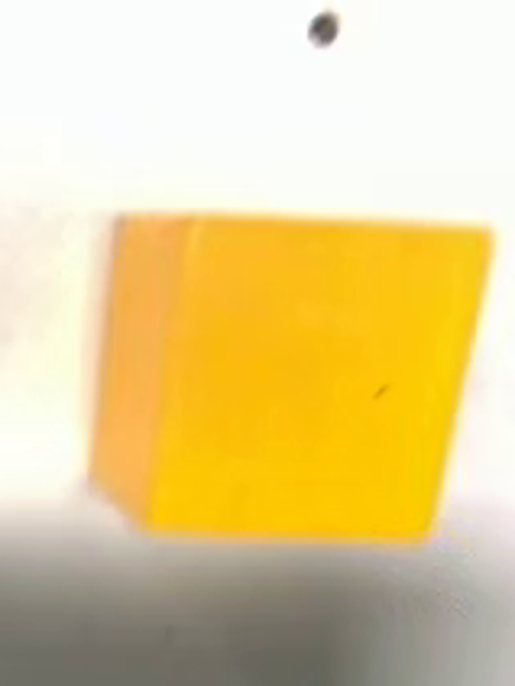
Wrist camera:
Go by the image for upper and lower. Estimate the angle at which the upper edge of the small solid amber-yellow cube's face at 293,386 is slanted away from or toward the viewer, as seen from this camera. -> toward the viewer by 7°
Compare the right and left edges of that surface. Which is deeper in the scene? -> the right edge
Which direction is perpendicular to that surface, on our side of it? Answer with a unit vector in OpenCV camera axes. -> [0.31, 0.09, -0.95]
